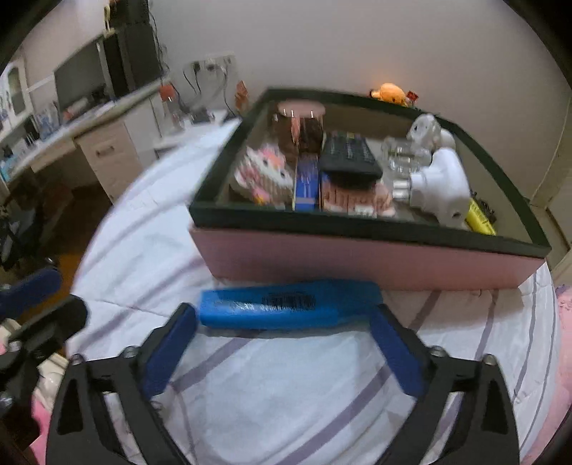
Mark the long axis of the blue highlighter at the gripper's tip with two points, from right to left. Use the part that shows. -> (382,297) and (198,309)
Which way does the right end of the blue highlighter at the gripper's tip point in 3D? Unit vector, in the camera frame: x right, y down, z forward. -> (1.00, -0.05, 0.05)
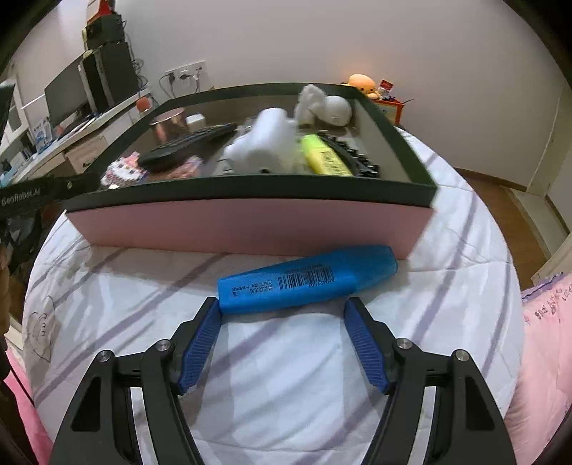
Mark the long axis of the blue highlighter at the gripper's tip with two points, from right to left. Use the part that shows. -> (395,255) and (218,300)
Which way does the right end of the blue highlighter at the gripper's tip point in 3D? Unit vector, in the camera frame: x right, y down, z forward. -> (0.97, -0.22, 0.09)
